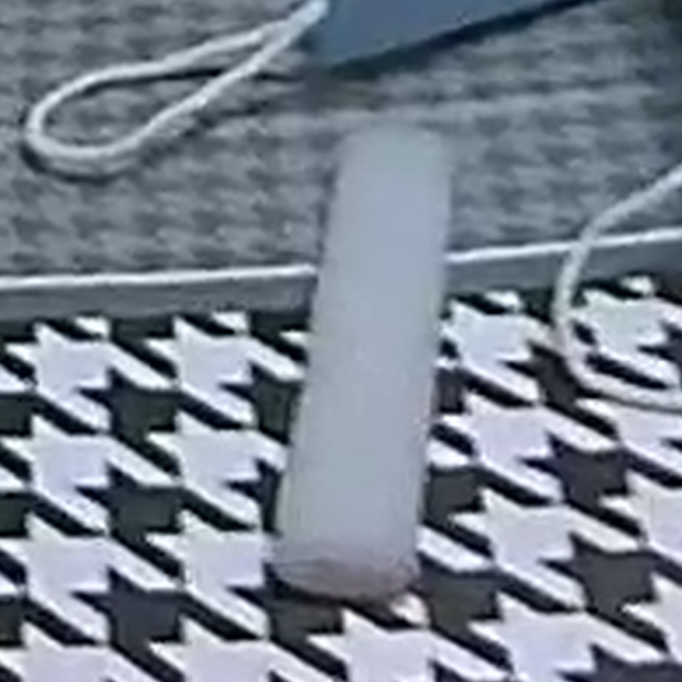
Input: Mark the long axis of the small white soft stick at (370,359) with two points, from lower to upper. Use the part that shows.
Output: (336,603) and (398,113)
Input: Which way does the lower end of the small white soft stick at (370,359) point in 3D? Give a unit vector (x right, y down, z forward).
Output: x=-0.08, y=0.73, z=-0.68
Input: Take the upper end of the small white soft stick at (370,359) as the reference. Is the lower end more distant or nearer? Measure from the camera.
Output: Nearer.
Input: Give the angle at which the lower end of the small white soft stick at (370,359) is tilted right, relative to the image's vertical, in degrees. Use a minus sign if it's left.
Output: -7
